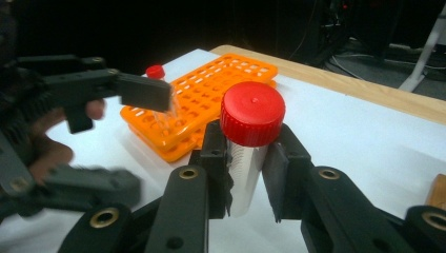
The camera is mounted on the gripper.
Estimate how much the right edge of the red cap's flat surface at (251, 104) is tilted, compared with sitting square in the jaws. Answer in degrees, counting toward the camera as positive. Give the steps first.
Normal (right, down, forward): (0.05, -0.61, -0.79)
Line between the fingertips: (1.00, 0.01, 0.01)
Result: -2

